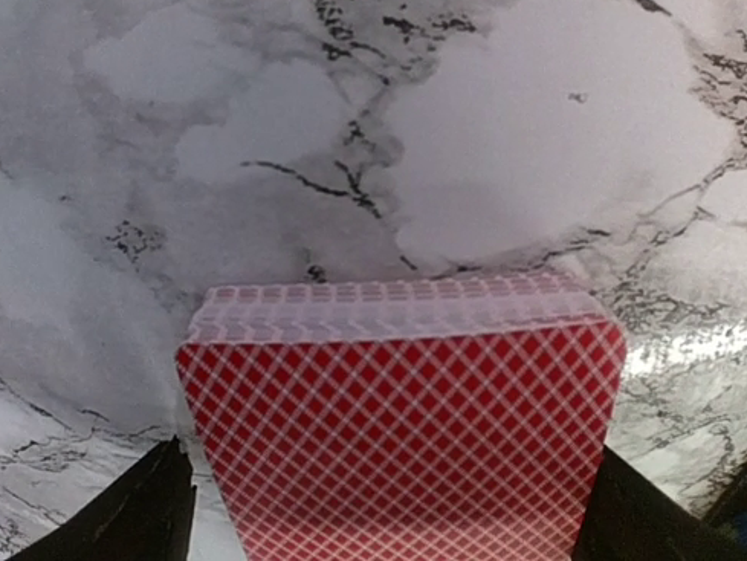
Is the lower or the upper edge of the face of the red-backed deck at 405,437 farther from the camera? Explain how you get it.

Normal (right, down, forward): [-0.02, 0.45, -0.89]
Result: lower

